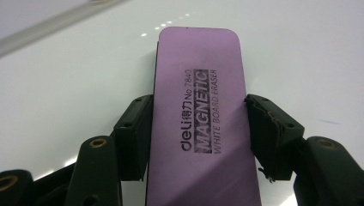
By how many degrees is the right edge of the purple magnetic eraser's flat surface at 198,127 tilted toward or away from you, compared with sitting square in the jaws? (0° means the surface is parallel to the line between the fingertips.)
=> away by 2°
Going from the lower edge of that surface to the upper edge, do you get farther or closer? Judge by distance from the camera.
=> farther
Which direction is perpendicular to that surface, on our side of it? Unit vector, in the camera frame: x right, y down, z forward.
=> [0.03, -0.37, -0.93]
